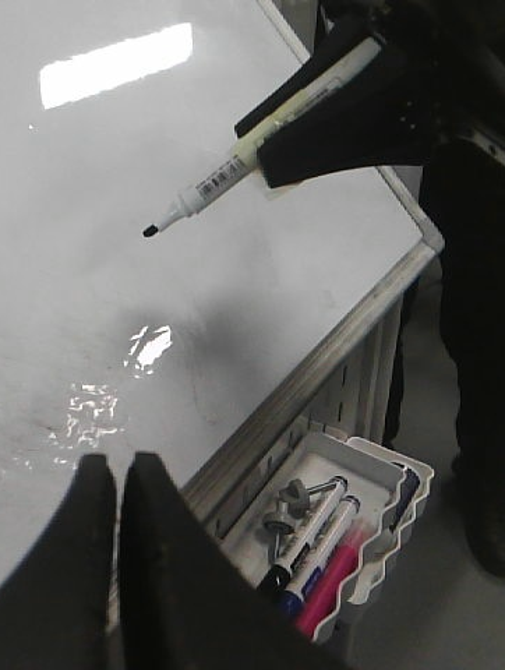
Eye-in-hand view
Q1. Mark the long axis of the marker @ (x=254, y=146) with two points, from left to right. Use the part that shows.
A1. (x=148, y=240) and (x=374, y=38)

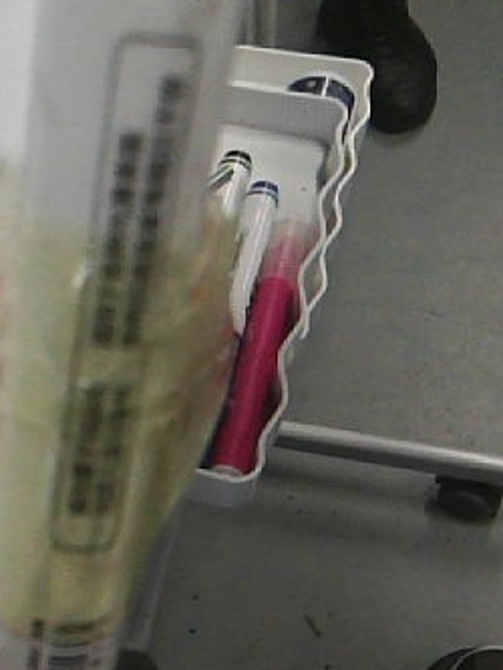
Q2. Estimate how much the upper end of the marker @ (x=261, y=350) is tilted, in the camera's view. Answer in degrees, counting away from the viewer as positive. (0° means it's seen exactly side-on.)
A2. 36

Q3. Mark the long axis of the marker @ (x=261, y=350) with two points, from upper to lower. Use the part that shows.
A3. (x=296, y=219) and (x=228, y=475)

